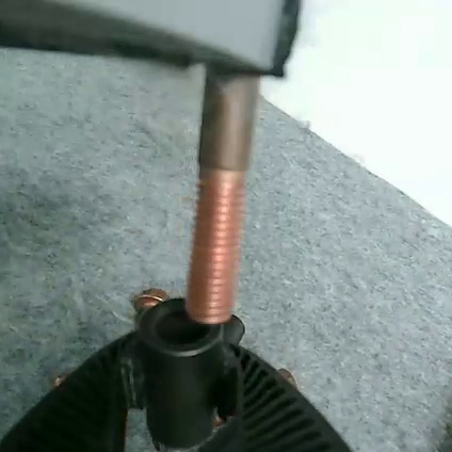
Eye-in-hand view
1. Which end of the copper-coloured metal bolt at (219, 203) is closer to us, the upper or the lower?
Upper
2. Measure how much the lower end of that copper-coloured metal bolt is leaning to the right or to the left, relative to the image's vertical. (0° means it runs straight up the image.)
6° left
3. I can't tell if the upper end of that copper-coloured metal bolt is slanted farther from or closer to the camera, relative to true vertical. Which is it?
Farther
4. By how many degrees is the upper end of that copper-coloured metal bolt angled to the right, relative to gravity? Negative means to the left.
-19
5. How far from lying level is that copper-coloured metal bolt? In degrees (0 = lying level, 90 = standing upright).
61°
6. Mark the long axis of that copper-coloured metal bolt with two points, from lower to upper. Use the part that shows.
(206, 323) and (232, 74)
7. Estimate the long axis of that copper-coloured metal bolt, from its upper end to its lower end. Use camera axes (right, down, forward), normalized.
x=-0.10, y=0.97, z=0.23
